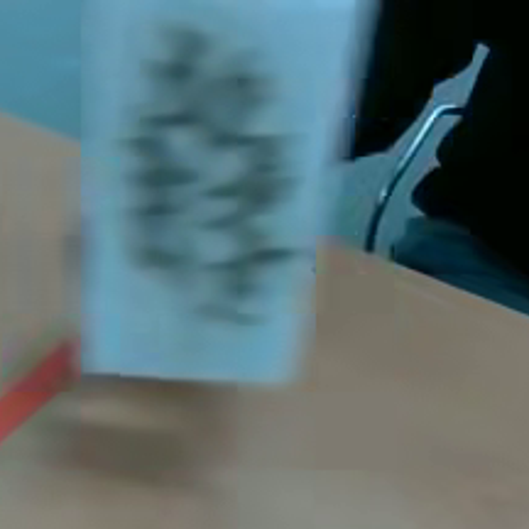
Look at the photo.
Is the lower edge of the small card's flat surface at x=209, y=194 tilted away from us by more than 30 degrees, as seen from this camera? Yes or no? No.
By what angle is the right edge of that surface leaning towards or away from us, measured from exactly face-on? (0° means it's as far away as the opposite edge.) 0 degrees.
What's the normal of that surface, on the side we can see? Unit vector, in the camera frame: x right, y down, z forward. [0.05, 0.38, -0.93]
